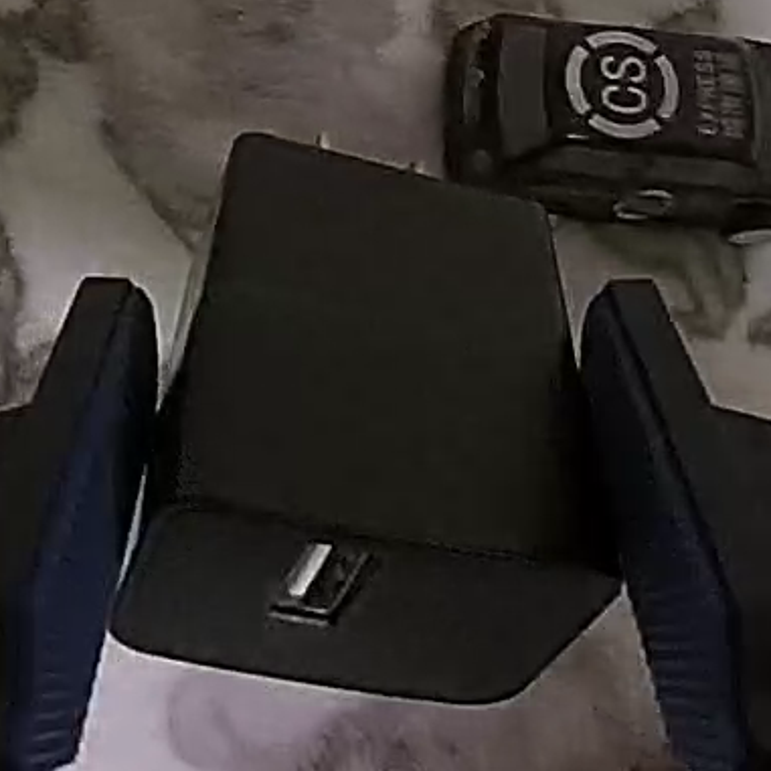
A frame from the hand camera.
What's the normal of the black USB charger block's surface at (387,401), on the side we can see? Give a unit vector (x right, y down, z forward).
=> [0.20, -0.42, -0.89]
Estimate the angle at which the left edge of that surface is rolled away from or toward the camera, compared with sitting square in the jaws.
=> 10° toward the camera
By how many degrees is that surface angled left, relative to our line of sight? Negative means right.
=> -13
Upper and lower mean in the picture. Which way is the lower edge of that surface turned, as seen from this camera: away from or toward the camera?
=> toward the camera
